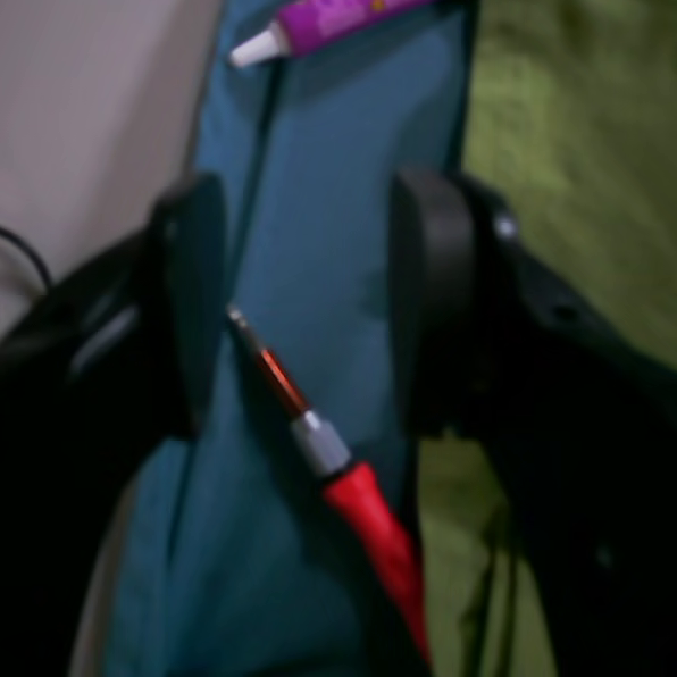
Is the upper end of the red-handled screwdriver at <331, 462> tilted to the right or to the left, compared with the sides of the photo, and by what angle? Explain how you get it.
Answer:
Ends: upper <230, 304>; lower <449, 645>
Result: Left by 33°
